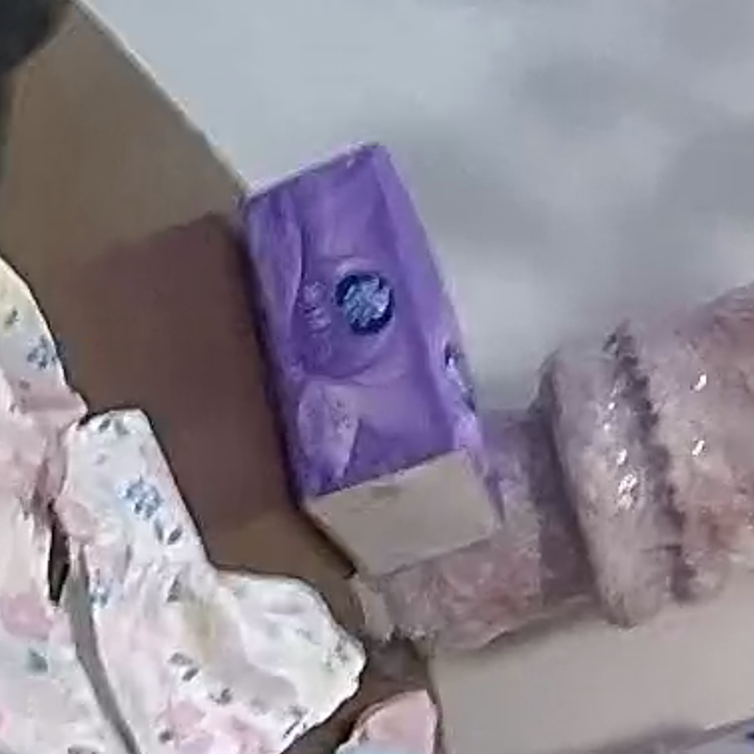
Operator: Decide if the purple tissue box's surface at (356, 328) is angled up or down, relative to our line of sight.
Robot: Up.
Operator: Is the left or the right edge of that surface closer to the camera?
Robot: The right edge.
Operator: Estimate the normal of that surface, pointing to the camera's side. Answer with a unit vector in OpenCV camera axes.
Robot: (-0.25, -0.37, -0.89)
